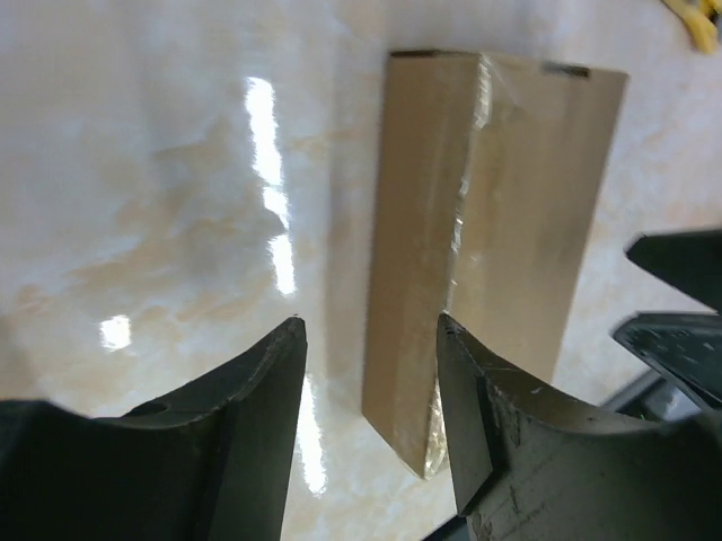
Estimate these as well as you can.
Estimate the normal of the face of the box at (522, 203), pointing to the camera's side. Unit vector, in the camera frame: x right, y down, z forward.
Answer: (0.54, 0.35, -0.76)
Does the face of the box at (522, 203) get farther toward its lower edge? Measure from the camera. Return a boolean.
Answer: True
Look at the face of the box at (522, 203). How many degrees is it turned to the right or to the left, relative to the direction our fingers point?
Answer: To the right by 37°.
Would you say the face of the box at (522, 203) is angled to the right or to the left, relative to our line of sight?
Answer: To the right.
